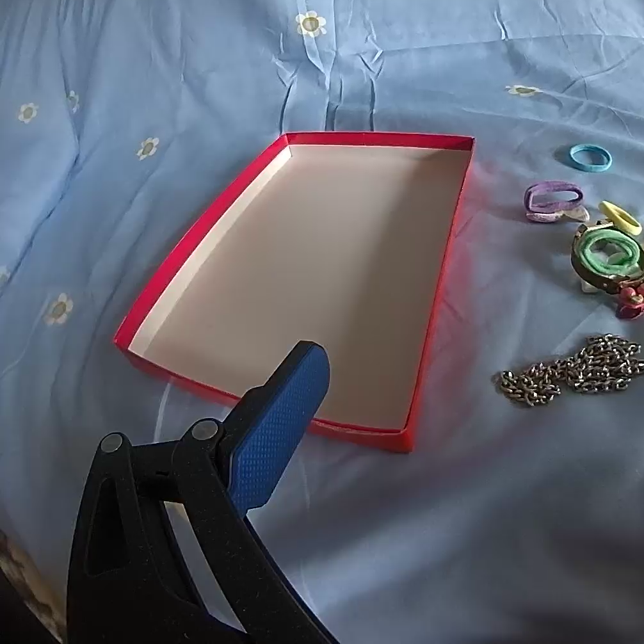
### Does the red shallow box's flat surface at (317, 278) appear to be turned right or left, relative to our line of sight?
left

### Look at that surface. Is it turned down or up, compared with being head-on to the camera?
up

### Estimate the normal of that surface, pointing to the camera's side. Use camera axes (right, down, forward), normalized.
x=-0.28, y=-0.61, z=-0.74

